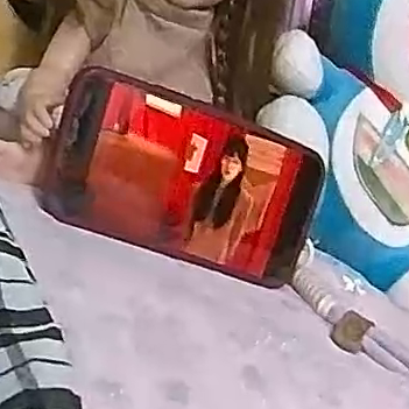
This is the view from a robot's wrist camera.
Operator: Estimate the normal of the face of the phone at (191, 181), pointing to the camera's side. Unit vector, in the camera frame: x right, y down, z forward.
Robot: [0.42, 0.23, -0.88]
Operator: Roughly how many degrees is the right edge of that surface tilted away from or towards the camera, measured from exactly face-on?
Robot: 25° away.
